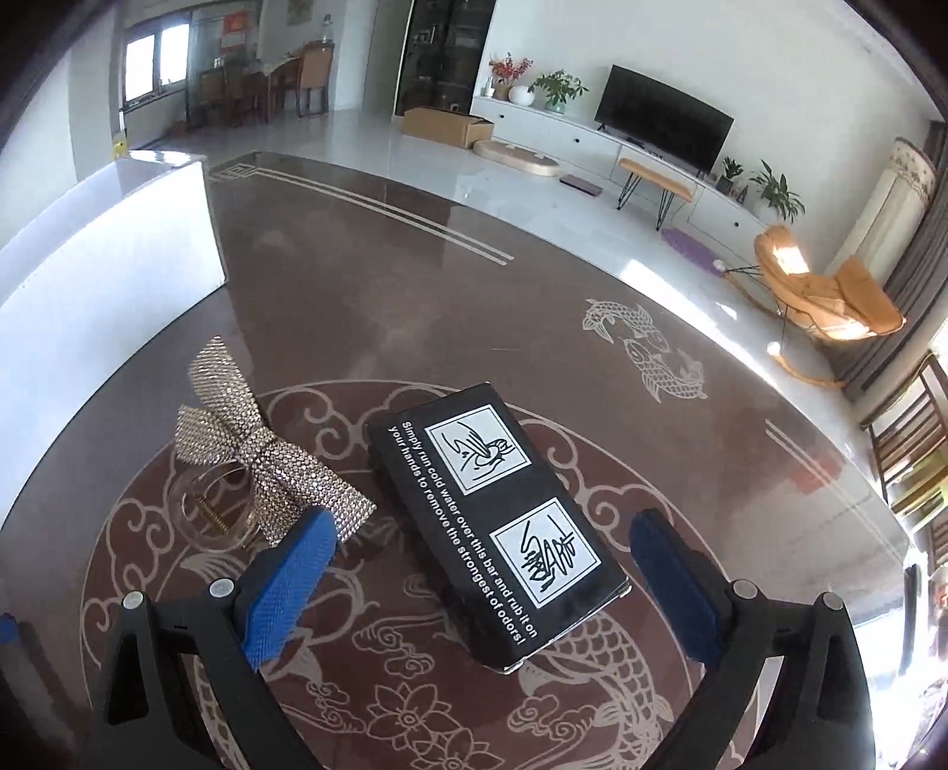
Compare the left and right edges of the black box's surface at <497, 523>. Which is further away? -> Right.
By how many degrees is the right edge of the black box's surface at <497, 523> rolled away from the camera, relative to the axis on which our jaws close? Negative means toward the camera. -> 10
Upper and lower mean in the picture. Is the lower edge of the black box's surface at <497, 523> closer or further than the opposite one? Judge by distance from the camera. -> Closer.
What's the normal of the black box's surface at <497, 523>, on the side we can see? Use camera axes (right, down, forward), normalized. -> x=0.17, y=-0.62, z=-0.76
